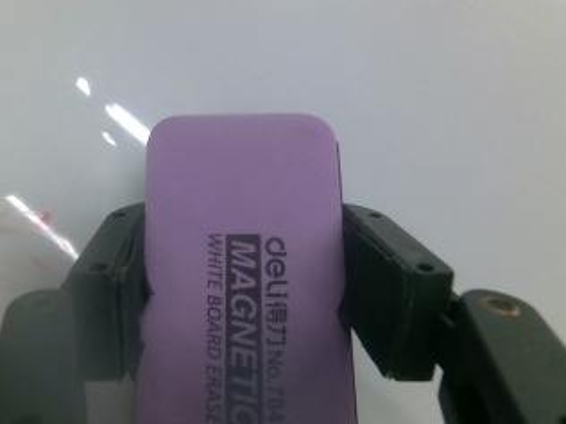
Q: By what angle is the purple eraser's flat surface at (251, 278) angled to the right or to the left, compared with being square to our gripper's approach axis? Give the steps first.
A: Normal (right, down, forward): [0.15, -0.13, -0.98]
Fingers: [-0.19, -0.32, 0.93]
Result: left by 3 degrees
